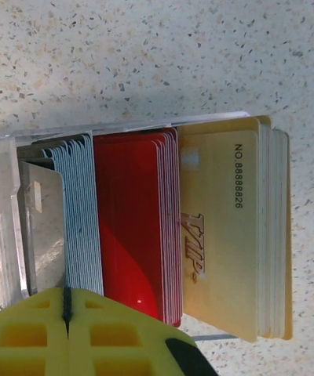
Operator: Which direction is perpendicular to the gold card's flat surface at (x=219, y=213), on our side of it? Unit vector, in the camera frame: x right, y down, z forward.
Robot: x=-0.61, y=0.03, z=-0.79
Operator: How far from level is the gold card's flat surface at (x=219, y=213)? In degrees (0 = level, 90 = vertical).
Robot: 64 degrees
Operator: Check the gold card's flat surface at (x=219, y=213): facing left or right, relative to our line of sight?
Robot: left
